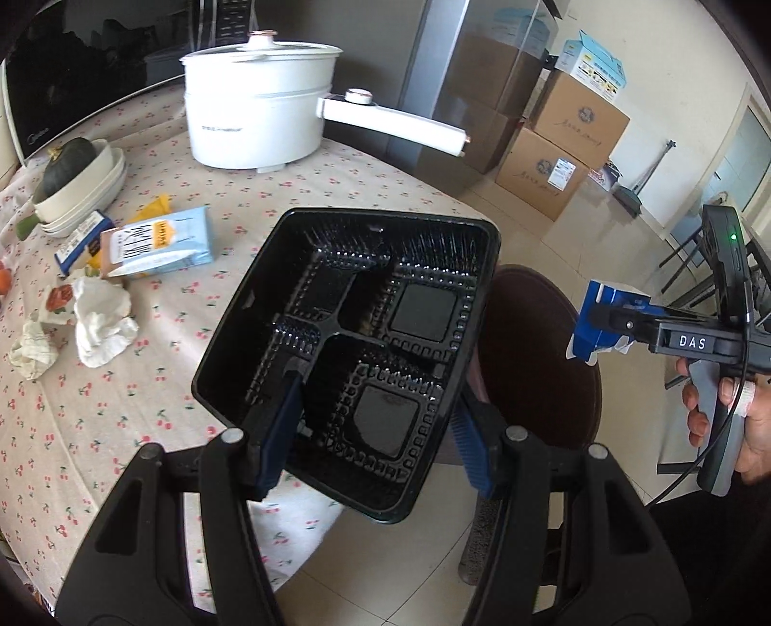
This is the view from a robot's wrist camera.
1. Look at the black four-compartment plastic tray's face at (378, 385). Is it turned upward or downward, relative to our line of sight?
Upward.
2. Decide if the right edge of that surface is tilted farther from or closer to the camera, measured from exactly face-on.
Closer to the camera.
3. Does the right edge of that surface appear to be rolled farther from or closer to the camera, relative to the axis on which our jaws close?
Closer to the camera.
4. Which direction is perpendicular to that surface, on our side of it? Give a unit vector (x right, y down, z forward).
x=-0.29, y=-0.41, z=-0.87
